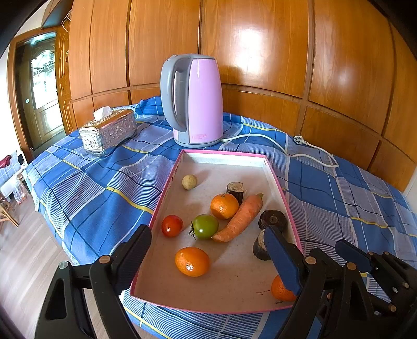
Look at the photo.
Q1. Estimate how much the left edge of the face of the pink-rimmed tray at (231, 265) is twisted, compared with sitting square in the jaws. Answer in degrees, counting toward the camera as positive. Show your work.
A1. Normal (right, down, forward): [0.04, -0.82, -0.57]
Line between the fingertips: [1.00, 0.01, 0.02]
Result: 1

